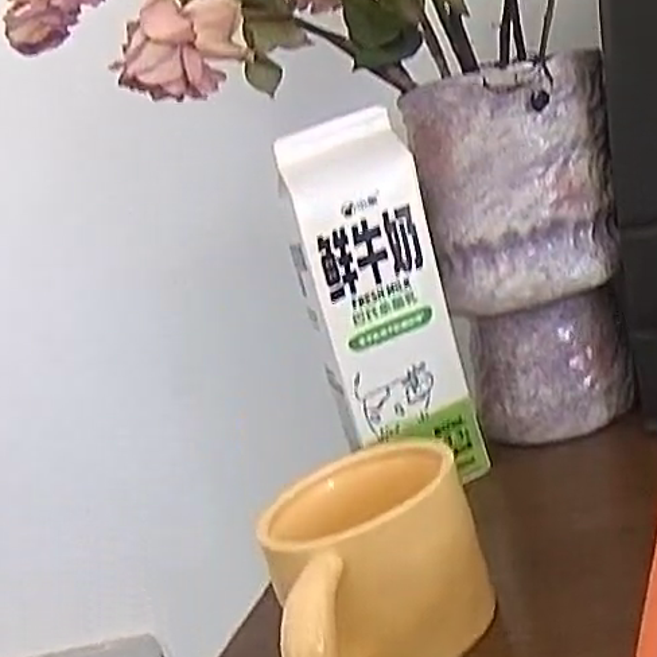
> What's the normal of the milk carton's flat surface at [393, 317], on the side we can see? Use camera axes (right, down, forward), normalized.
x=0.18, y=0.11, z=-0.98
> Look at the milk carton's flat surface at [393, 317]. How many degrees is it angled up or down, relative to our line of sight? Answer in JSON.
{"direction": "down", "degrees": 6}
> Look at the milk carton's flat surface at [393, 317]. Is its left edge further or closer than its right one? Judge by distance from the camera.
Closer
